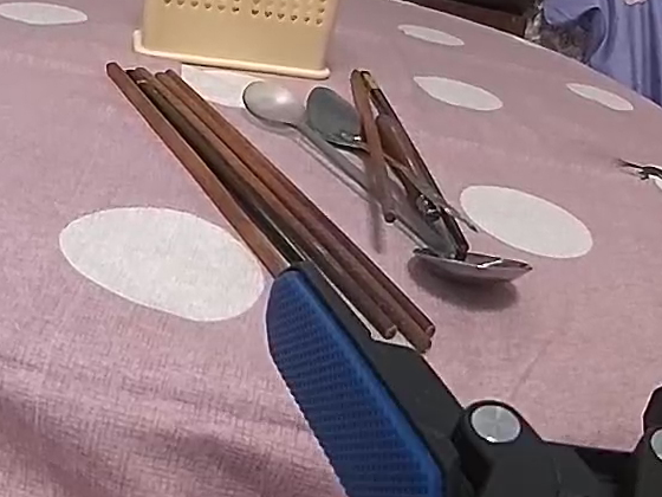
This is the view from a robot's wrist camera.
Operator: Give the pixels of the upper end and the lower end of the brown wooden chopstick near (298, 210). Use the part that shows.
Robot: (165, 71) and (424, 351)
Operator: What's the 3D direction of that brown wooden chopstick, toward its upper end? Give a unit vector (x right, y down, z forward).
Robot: (-0.50, -0.53, 0.69)
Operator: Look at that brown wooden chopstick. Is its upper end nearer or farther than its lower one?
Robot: Farther.
